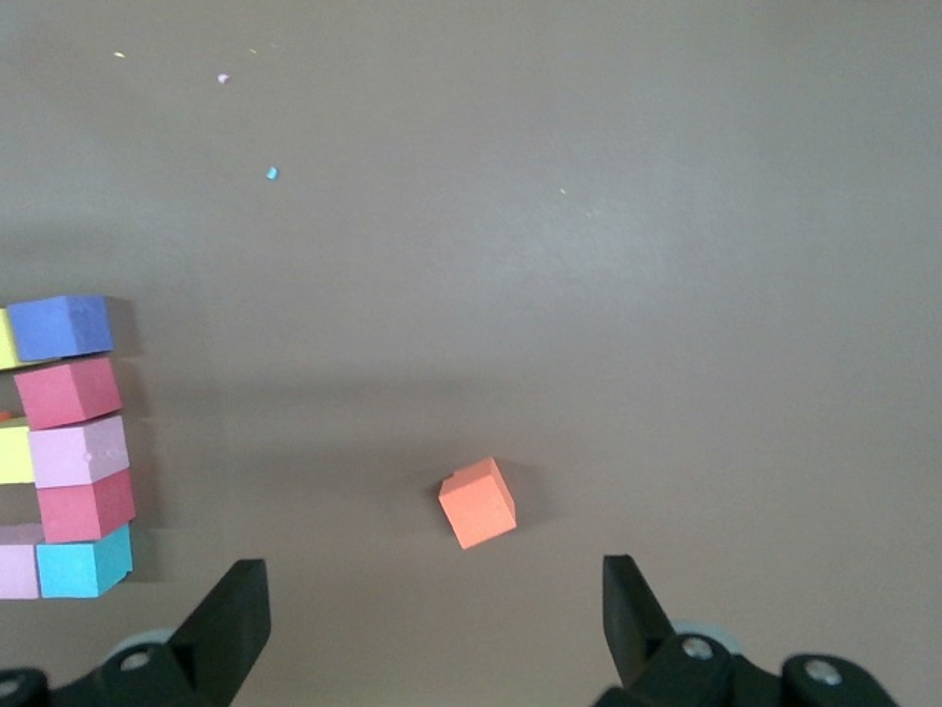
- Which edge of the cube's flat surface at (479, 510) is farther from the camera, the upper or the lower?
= Lower
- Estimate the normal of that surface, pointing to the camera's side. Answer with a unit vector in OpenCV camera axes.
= [-0.05, 0.09, -0.99]
